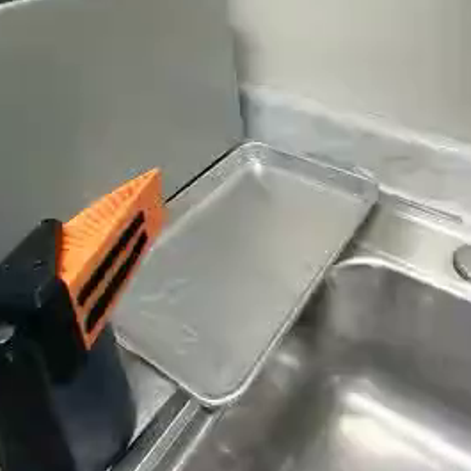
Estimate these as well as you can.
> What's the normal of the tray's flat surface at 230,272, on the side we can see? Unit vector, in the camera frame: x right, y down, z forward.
(-0.13, -0.71, -0.70)
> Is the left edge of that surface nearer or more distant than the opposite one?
more distant
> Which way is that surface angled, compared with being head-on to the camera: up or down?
up
